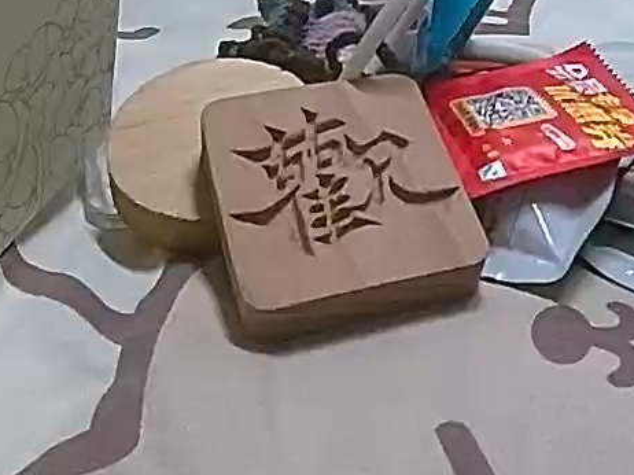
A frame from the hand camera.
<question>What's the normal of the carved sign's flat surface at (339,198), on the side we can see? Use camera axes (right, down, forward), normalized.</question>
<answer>x=0.03, y=-0.64, z=-0.77</answer>
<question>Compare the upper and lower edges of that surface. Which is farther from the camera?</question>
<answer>Upper</answer>
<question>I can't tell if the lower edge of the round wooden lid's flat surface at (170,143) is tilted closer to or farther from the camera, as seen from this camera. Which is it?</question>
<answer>Closer</answer>
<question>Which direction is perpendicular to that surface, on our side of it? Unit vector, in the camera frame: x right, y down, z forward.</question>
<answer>x=0.04, y=-0.58, z=-0.81</answer>
